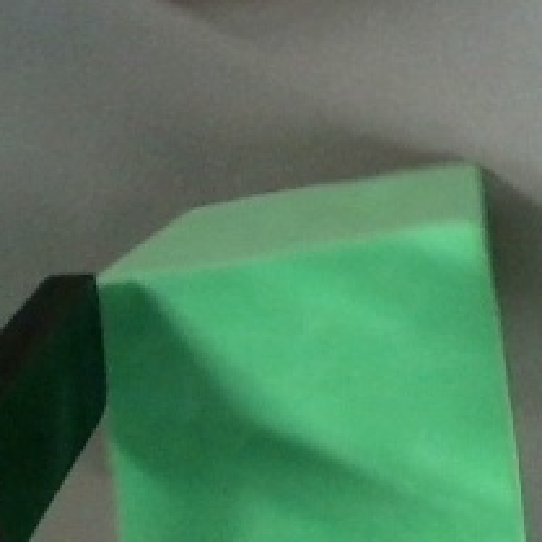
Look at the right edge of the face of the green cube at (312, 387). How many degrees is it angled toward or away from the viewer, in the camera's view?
Toward the viewer by 10 degrees.

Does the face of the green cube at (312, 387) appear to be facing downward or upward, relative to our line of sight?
Downward.

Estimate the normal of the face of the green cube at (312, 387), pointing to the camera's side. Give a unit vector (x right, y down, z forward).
[-0.21, 0.22, -0.95]

